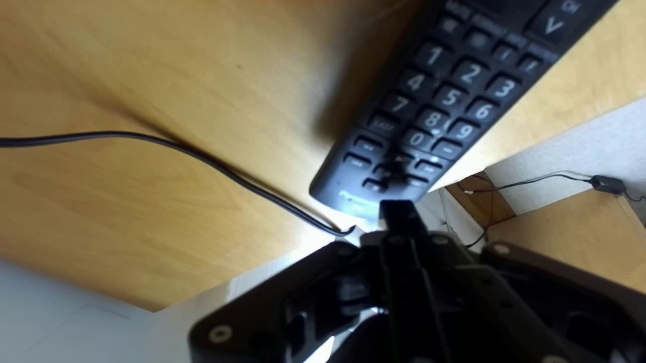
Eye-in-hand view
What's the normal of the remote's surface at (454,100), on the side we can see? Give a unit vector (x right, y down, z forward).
x=-0.04, y=0.75, z=-0.66
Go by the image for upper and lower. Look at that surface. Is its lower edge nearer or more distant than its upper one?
More distant.
